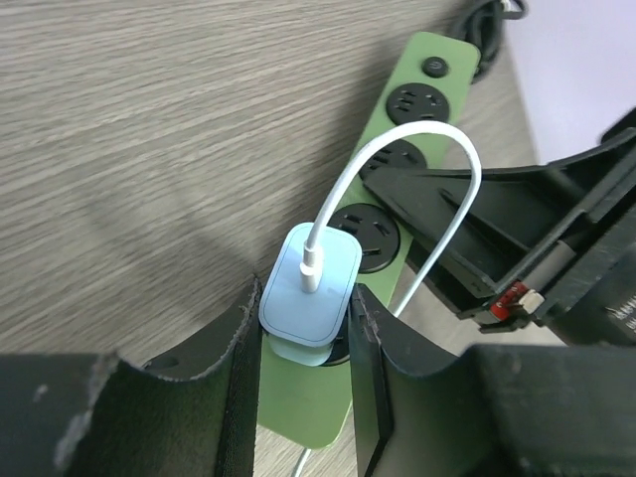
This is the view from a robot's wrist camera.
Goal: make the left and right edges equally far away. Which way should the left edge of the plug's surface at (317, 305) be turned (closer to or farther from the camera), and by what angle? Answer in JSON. {"turn": "farther", "degrees": 1}
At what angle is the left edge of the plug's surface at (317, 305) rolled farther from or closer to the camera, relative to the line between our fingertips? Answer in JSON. {"direction": "closer", "degrees": 1}
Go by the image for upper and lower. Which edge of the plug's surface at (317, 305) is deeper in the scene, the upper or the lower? upper
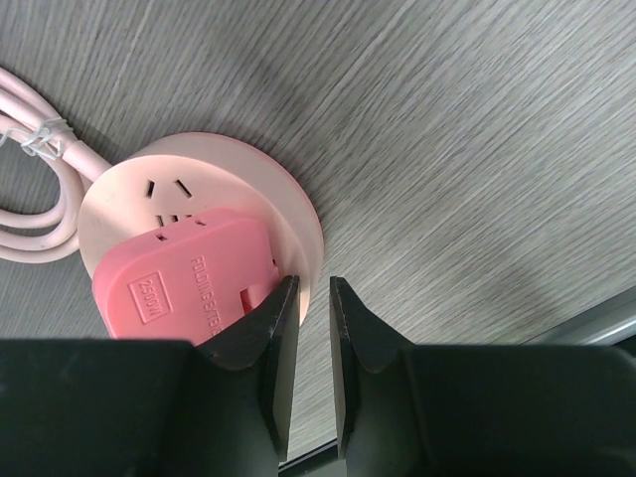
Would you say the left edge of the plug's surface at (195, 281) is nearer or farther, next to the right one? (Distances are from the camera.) nearer
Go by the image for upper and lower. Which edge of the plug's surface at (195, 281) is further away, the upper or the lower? lower
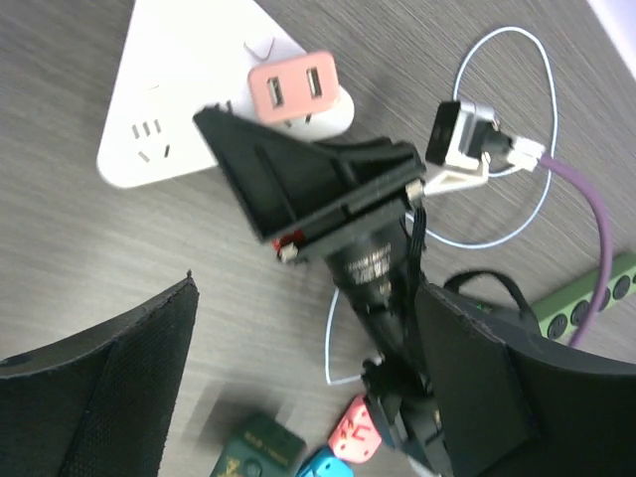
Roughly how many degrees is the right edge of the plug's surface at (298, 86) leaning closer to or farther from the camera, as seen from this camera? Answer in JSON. {"direction": "none", "degrees": 0}
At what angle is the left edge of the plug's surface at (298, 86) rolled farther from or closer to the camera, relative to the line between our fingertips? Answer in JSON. {"direction": "closer", "degrees": 2}
